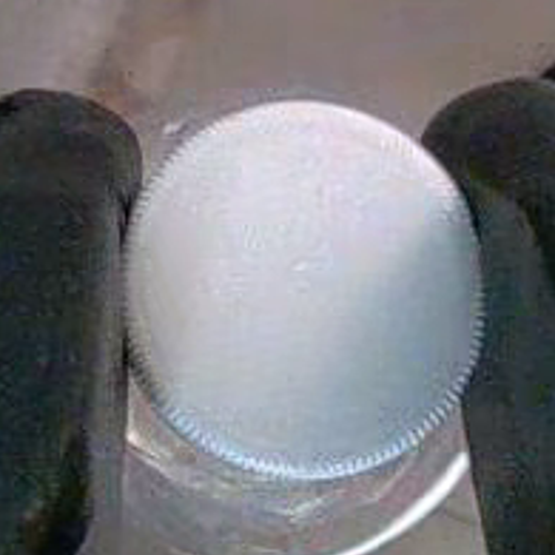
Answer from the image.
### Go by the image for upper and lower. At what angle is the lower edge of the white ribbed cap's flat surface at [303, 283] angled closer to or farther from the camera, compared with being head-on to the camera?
4 degrees closer

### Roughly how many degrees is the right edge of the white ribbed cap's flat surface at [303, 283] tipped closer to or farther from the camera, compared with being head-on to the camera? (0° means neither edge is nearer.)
2 degrees farther

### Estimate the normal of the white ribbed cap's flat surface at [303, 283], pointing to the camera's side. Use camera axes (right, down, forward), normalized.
x=0.01, y=-0.08, z=-1.00

